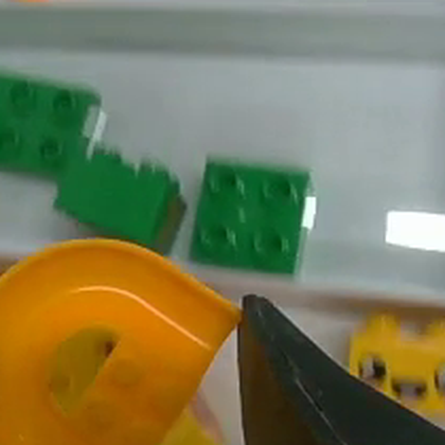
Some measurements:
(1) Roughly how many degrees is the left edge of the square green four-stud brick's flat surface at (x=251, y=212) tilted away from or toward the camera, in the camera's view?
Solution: Away by 5 deg.
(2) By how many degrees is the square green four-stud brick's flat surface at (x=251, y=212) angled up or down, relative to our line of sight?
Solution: Up by 13 deg.
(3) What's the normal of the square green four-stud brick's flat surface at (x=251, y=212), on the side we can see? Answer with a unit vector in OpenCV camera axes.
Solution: x=-0.11, y=-0.21, z=-0.97
